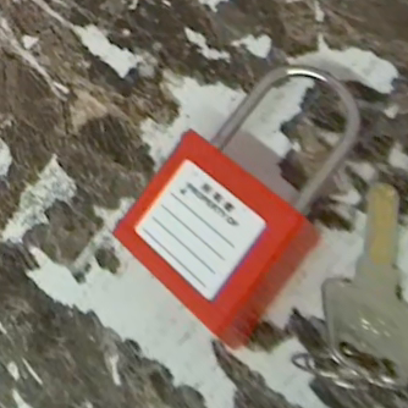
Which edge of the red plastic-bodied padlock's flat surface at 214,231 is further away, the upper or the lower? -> Upper
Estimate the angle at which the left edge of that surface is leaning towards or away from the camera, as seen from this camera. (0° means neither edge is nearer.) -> Away by 14°
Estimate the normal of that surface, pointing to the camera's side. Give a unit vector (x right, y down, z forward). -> [-0.24, -0.25, -0.94]
